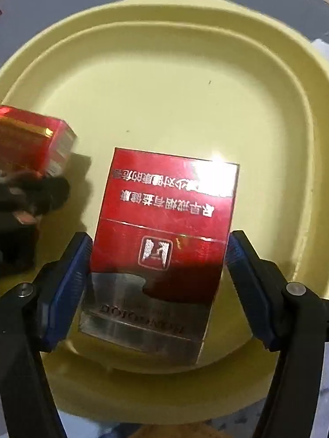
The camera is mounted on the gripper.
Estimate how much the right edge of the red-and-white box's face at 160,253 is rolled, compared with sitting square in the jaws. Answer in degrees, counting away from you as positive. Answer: -7
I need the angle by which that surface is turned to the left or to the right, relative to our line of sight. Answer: 6° to the left
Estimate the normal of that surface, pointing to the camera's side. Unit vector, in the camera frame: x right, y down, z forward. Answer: x=-0.09, y=0.02, z=-1.00
